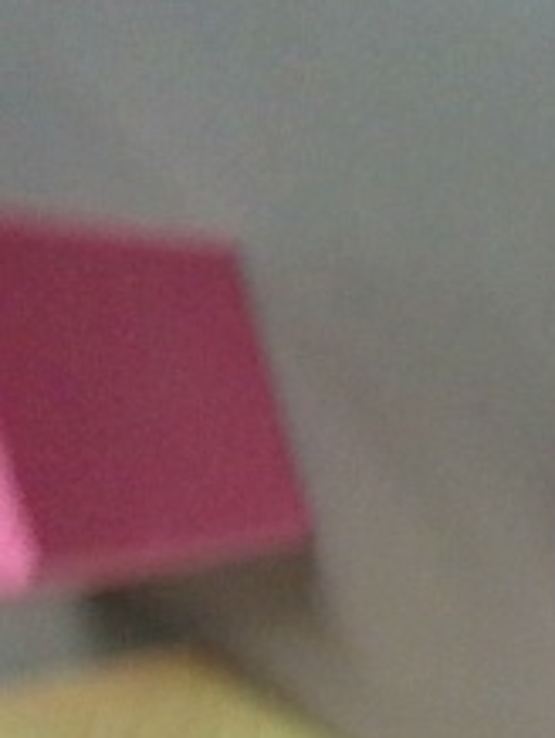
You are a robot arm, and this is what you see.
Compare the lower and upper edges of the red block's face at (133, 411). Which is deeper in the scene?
The upper edge.
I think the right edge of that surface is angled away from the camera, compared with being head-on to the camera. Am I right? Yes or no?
Yes.
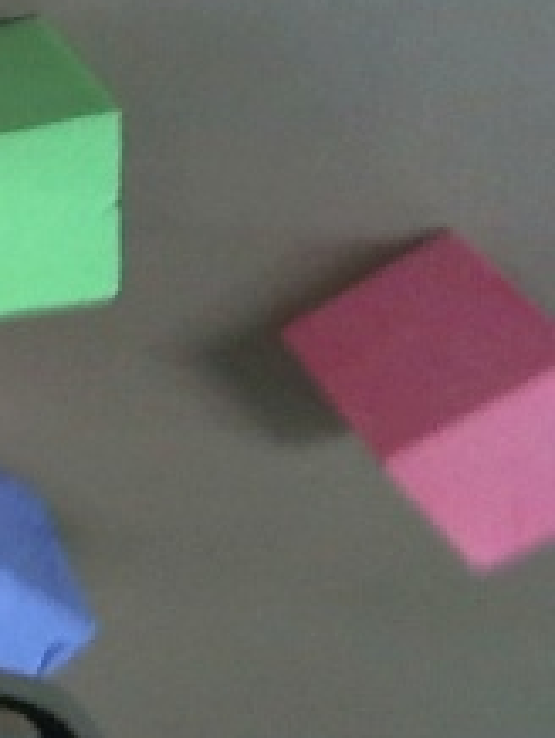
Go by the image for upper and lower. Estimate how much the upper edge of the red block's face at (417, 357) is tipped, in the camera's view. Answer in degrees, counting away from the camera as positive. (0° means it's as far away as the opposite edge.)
38
